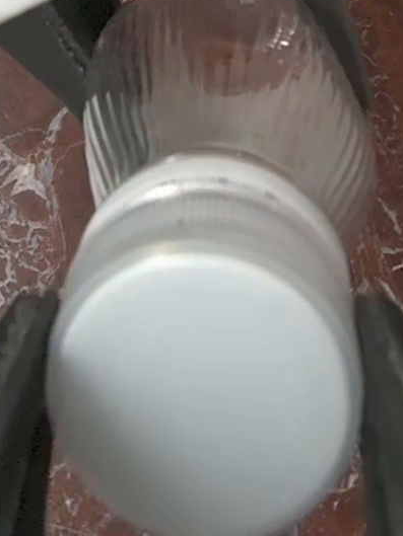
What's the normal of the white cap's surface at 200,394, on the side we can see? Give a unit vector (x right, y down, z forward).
[-0.03, 0.54, -0.84]
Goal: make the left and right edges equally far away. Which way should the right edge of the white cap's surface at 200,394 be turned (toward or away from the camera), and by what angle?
turn it 2° away from the camera
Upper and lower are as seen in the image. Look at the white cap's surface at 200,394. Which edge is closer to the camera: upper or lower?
upper
